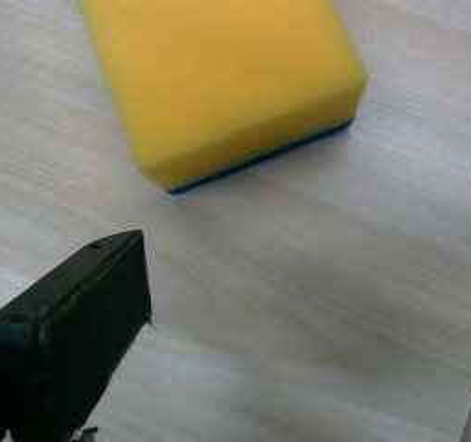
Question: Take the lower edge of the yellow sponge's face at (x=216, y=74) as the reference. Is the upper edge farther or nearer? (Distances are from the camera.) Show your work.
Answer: Normal (right, down, forward): x=-0.13, y=-0.15, z=-0.98
Result: farther

